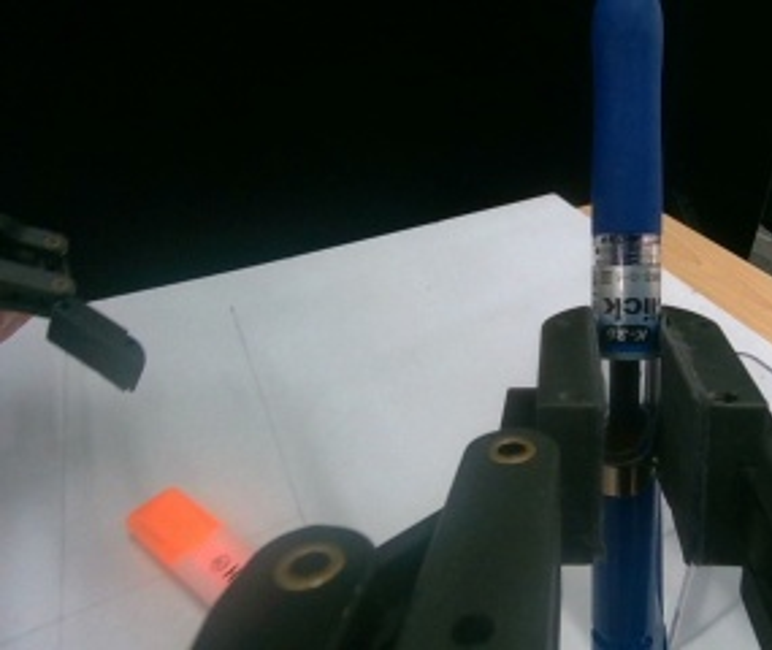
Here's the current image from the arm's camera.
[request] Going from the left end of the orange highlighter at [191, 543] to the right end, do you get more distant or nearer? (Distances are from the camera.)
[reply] nearer
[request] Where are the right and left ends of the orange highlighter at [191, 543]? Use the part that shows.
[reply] [232, 584] and [148, 500]
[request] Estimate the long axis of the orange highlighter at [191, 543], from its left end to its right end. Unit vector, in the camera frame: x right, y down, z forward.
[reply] x=0.65, y=0.37, z=-0.66
